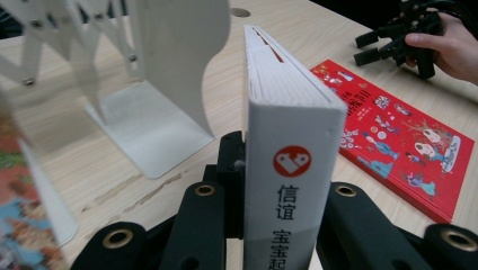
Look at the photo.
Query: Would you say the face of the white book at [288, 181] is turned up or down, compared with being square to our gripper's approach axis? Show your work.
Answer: Normal (right, down, forward): x=-0.04, y=0.48, z=-0.88
Fingers: x=0.00, y=-0.32, z=0.95
Result: Down.
